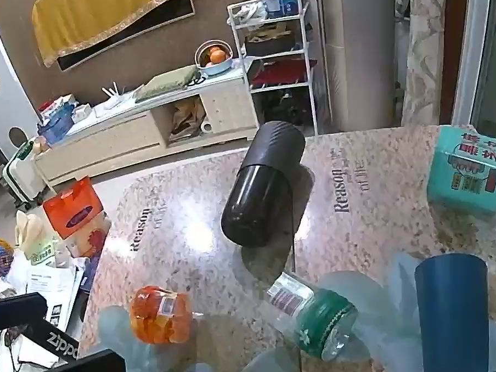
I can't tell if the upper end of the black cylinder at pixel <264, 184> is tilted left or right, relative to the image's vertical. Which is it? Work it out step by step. Ends: upper <285, 122>; lower <244, 247>
Result: right
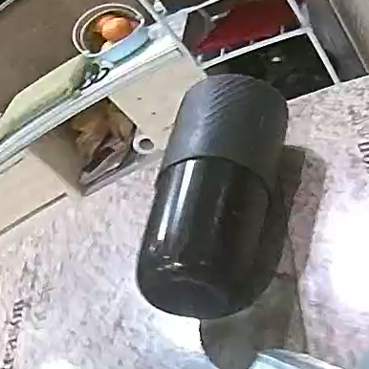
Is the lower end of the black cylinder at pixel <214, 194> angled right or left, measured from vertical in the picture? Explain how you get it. Ends: lower <190, 317>; upper <241, 75>
Result: left
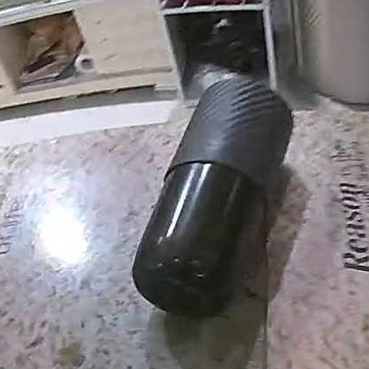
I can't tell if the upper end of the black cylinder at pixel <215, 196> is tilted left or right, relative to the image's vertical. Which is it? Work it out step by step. Ends: upper <256, 79>; lower <172, 315>
Result: right
